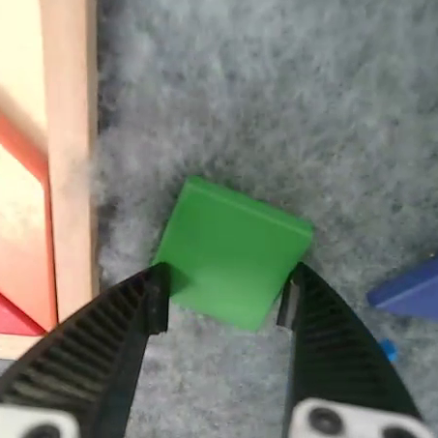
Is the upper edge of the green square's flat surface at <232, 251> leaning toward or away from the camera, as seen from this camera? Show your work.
Normal (right, down, forward): (-0.05, 0.47, -0.88)
Result: toward the camera
